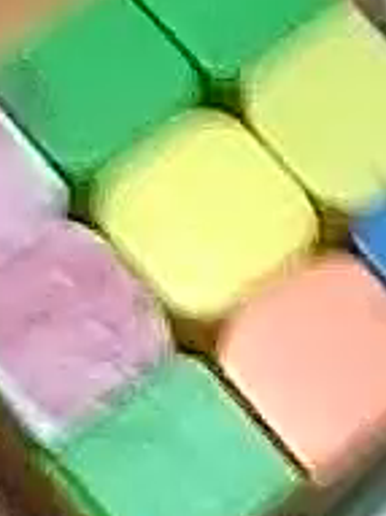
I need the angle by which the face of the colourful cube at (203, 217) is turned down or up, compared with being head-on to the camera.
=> Up by 20 deg
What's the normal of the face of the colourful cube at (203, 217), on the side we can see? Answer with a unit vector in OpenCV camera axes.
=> (0.05, -0.32, -0.95)
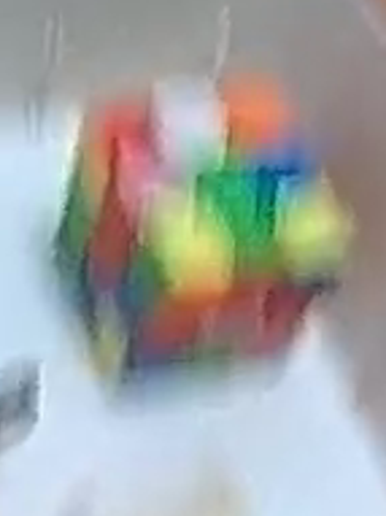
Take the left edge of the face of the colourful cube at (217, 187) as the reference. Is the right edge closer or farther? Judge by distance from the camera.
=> Farther
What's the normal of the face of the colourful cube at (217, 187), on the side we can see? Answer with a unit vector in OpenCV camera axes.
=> (0.30, -0.58, -0.76)
